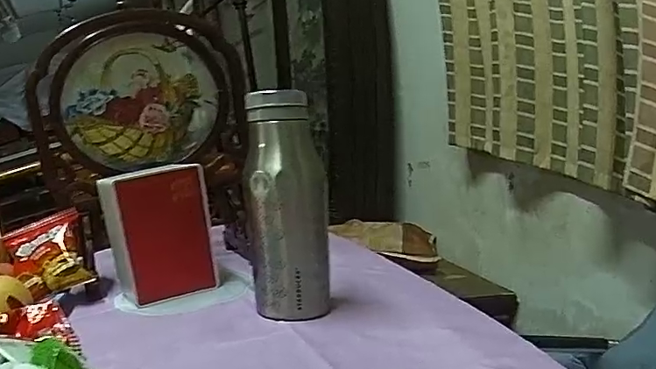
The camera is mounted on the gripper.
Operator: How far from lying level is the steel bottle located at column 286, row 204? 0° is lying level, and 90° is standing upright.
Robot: 82°.
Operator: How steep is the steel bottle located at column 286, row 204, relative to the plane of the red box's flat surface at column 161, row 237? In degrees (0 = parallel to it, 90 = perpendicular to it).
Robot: 5°.
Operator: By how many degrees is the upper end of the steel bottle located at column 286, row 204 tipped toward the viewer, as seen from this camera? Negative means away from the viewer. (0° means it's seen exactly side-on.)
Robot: 2
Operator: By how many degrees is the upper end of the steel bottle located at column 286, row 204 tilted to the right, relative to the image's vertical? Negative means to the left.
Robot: -3
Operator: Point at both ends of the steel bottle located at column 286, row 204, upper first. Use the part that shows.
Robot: column 278, row 89 and column 291, row 321
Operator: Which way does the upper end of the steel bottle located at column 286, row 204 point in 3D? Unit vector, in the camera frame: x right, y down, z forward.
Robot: x=-0.01, y=-1.00, z=0.01
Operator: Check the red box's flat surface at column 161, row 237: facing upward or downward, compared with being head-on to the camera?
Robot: Downward.
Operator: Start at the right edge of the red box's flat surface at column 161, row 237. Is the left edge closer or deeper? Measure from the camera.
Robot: Closer.
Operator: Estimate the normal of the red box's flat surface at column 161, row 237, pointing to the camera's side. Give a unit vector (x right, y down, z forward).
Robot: x=0.53, y=0.08, z=-0.85
